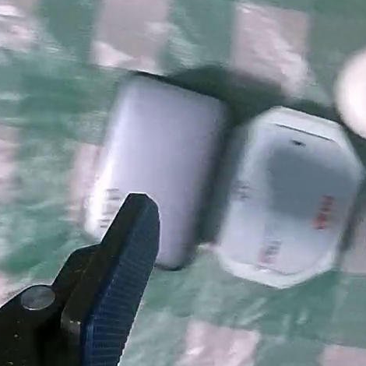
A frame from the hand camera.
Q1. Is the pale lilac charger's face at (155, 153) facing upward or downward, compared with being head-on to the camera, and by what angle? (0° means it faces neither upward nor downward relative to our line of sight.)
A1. 7° down

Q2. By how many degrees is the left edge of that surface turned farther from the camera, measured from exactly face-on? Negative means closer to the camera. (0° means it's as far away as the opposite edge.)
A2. 11

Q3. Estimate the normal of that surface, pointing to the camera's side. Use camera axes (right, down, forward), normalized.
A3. (-0.13, 0.19, -0.97)

